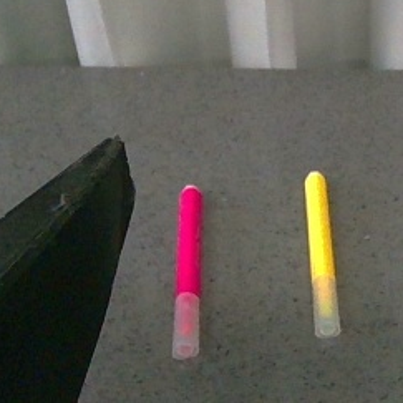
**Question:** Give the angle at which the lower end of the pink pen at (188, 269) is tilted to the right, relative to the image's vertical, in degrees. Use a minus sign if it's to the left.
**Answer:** -1

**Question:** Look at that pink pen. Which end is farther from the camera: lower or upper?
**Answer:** The upper end

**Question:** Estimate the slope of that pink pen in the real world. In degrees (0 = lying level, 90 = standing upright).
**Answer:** 2°

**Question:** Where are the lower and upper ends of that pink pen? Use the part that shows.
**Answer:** (186, 359) and (190, 186)

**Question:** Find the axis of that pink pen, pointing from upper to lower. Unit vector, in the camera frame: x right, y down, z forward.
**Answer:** [0.01, 0.72, -0.69]

